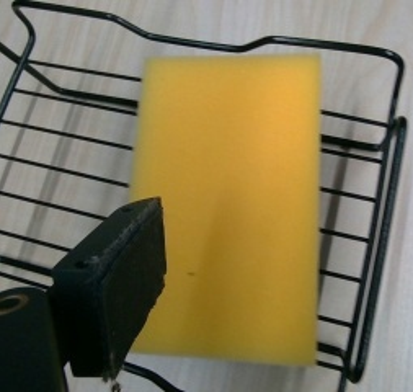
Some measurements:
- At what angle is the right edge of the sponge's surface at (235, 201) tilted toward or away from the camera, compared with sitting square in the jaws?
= 5 degrees toward
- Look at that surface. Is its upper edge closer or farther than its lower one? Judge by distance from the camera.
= farther
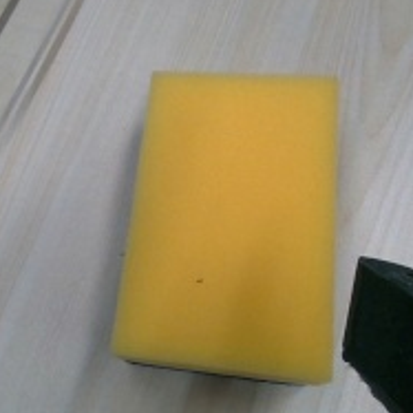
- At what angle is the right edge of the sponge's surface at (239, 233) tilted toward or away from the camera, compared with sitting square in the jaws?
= 7 degrees toward
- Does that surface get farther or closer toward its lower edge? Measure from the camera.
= closer
